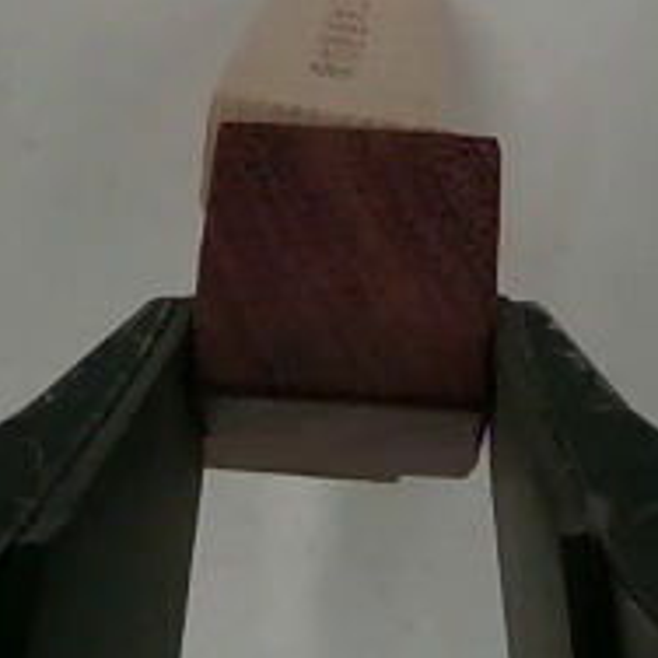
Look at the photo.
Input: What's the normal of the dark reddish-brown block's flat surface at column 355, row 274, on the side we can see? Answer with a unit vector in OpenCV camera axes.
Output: x=-0.01, y=-0.24, z=-0.97
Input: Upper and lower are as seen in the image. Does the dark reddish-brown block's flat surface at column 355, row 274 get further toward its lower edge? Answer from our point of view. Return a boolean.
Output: False
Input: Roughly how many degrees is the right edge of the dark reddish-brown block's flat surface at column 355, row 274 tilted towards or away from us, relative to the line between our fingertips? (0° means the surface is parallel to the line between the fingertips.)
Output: Away by 3°.
